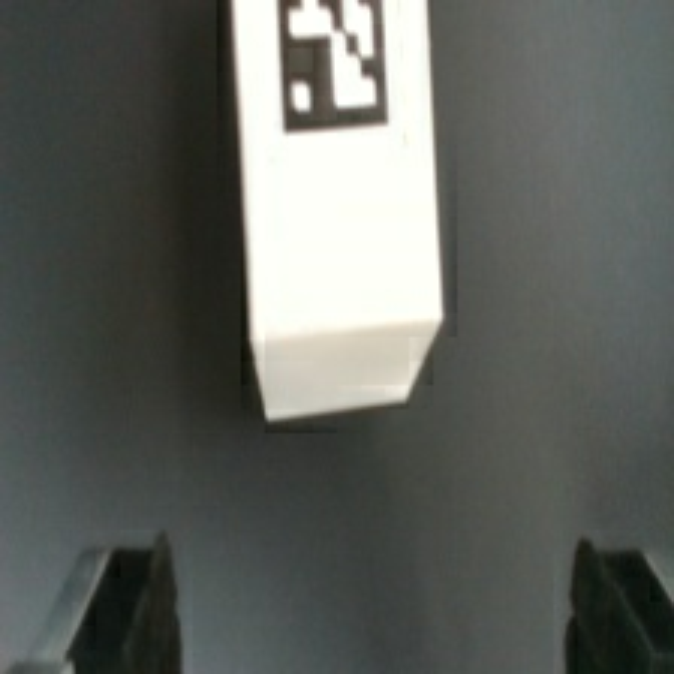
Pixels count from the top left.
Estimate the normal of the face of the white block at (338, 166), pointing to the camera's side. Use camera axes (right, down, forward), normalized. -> (0.07, -0.09, -0.99)
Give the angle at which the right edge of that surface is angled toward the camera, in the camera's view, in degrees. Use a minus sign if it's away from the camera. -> -4
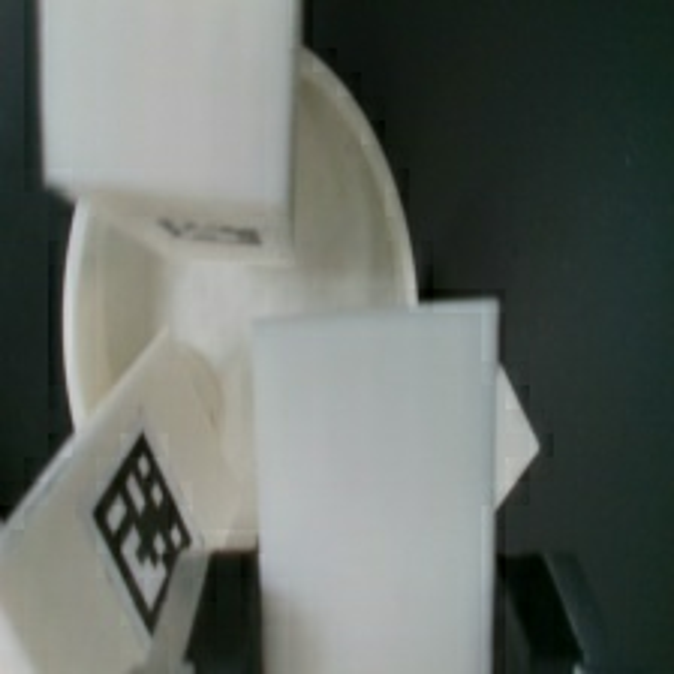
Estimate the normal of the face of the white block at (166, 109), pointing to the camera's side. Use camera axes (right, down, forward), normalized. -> (0.05, 0.19, -0.98)
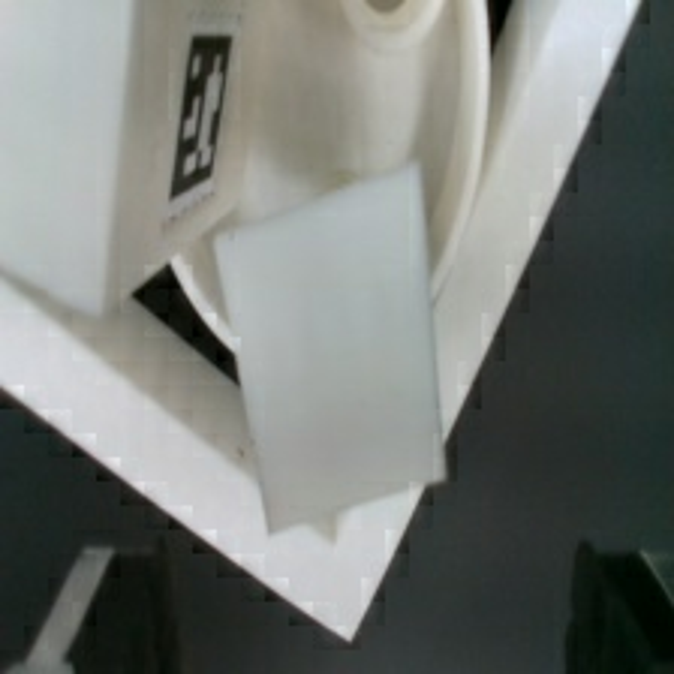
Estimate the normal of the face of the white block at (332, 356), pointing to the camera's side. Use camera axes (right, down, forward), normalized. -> (0.05, 0.39, -0.92)
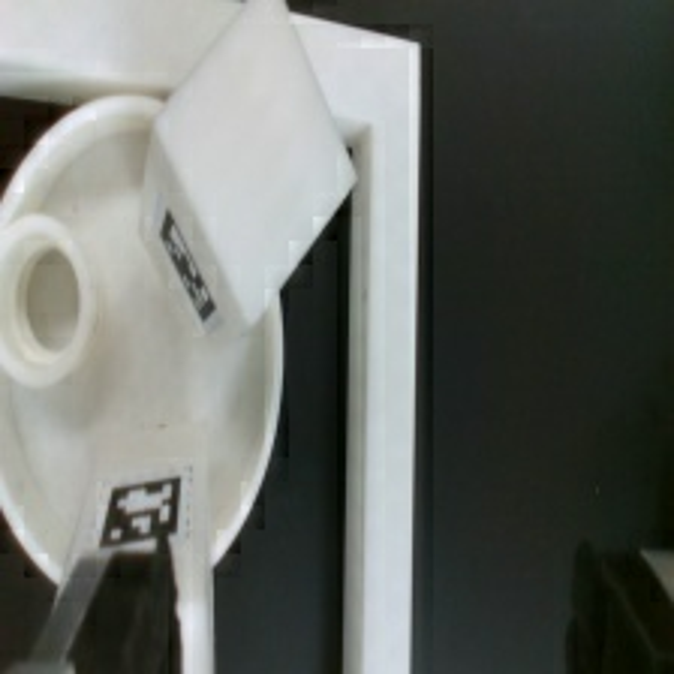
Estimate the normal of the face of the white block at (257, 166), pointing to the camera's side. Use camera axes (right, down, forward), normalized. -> (0.25, 0.05, -0.97)
